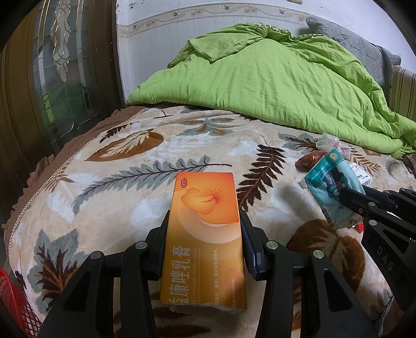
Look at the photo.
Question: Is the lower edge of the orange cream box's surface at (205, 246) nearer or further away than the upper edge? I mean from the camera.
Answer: Nearer.

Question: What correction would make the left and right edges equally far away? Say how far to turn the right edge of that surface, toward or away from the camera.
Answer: Turn it toward the camera by 3°.

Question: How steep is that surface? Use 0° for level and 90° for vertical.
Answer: 6°.

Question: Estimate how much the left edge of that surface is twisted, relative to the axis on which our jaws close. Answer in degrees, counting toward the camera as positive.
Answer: 3

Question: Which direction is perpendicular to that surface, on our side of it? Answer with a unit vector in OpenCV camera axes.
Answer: (0.07, -0.75, -0.66)

